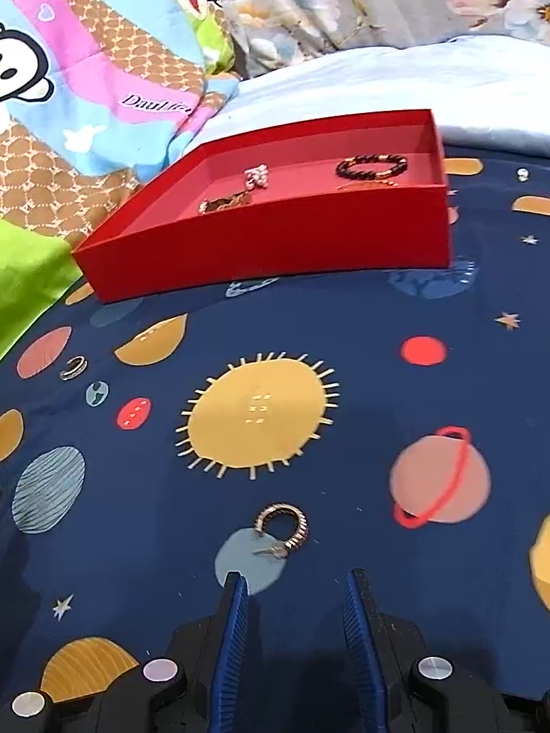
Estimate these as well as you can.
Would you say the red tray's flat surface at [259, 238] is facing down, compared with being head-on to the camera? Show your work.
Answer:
Normal (right, down, forward): [-0.24, 0.71, -0.66]
Result: yes
